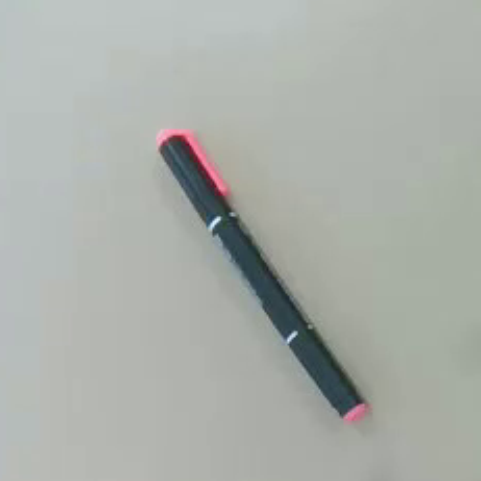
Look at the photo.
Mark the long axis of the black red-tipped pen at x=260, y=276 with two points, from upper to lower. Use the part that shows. x=165, y=130 and x=358, y=419
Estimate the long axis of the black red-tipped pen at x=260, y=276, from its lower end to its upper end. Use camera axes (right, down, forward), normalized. [-0.50, -0.75, 0.43]
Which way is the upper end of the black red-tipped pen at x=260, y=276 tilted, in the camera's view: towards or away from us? away
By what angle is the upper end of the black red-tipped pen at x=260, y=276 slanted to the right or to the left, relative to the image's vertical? 34° left
